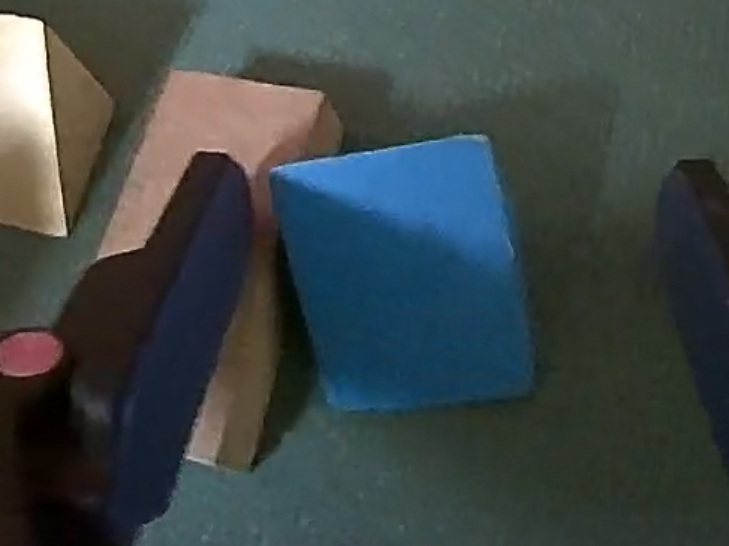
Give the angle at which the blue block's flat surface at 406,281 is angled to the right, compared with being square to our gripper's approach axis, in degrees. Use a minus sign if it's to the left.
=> -7
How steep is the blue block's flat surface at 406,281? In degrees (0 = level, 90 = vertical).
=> 41 degrees
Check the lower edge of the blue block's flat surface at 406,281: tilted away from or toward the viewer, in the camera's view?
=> away from the viewer
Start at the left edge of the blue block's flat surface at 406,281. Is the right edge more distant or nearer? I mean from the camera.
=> nearer
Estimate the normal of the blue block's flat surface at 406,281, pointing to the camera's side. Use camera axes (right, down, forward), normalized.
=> (-0.20, 0.37, -0.91)
